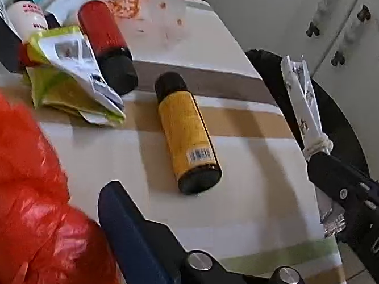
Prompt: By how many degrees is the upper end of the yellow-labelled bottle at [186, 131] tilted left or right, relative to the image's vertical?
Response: Left by 18 degrees

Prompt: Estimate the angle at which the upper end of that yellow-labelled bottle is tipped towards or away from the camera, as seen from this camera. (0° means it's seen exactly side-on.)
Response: Away from the camera by 35 degrees

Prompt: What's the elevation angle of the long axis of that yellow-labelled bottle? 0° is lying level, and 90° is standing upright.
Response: 0 degrees

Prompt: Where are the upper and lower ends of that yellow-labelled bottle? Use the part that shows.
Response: [165, 73] and [203, 191]

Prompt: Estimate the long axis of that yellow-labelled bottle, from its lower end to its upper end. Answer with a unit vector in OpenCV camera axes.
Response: [-0.27, -0.80, 0.53]

